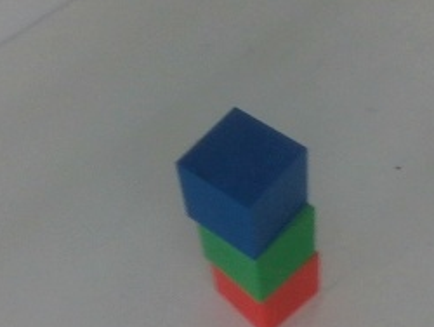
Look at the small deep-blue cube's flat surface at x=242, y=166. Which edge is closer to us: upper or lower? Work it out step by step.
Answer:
Normal (right, down, forward): x=-0.10, y=-0.57, z=-0.82
Result: lower
